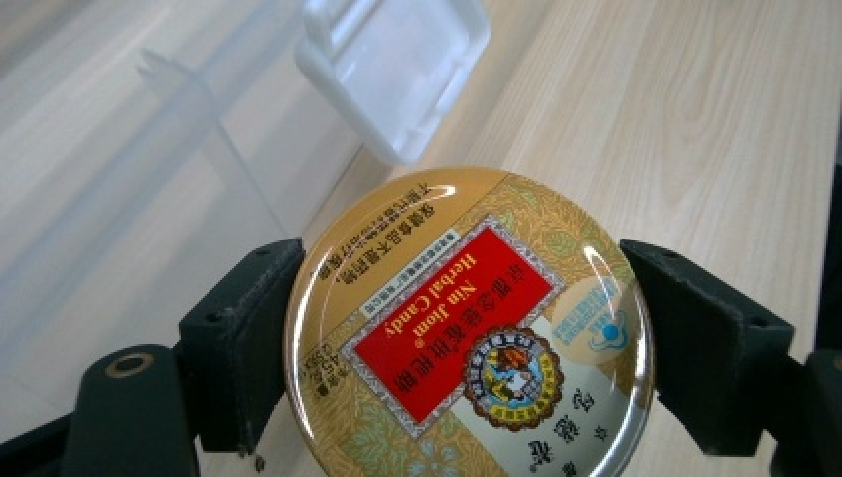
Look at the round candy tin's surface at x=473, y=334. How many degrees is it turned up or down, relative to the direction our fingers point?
Up by 35°
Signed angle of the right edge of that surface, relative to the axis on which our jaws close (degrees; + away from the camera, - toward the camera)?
0
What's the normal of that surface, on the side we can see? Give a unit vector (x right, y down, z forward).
[0.00, -0.30, -0.95]
